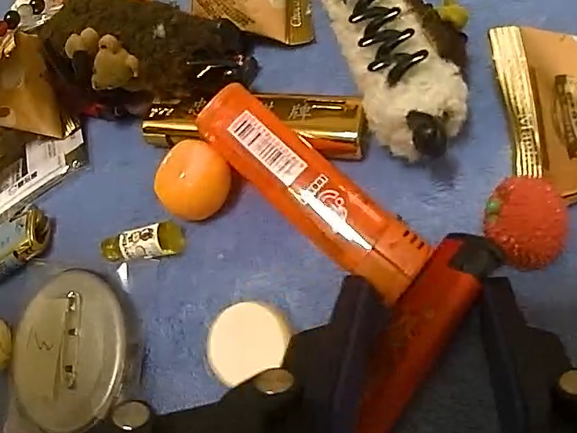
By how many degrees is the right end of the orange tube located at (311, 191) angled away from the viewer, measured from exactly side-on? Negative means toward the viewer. -20
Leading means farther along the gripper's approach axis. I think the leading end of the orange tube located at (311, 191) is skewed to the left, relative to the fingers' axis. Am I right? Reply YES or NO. YES
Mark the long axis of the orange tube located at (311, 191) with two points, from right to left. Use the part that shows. (413, 281) and (213, 97)
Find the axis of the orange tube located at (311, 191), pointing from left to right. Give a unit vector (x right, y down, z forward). [0.69, 0.65, -0.31]
